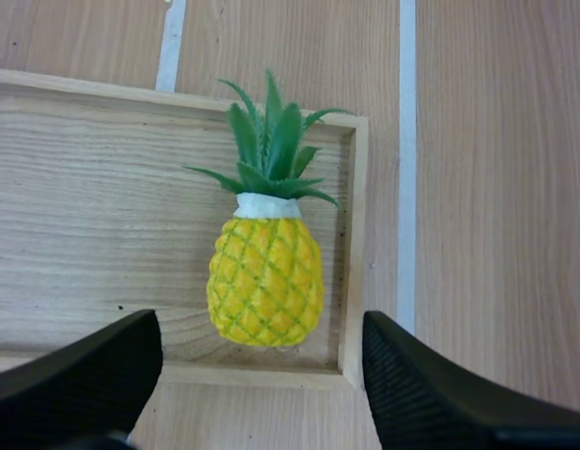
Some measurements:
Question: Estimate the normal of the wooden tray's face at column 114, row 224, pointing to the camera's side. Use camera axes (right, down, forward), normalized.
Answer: x=0.09, y=-0.15, z=-0.98

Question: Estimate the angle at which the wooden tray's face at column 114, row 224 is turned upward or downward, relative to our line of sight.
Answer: up by 9 degrees

